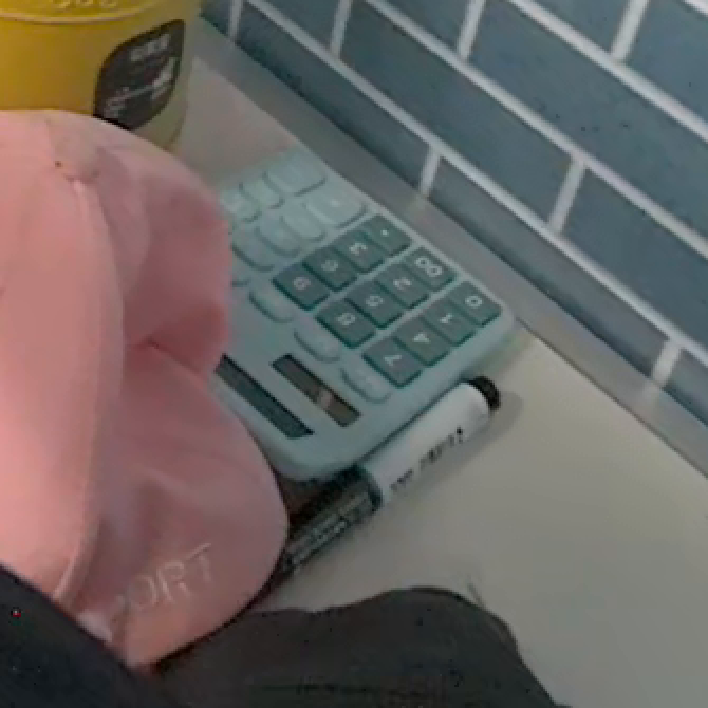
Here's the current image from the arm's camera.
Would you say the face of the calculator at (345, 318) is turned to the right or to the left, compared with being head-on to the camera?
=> Right
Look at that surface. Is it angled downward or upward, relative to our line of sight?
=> Up
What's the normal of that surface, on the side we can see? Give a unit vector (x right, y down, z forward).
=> (0.28, -0.70, -0.66)
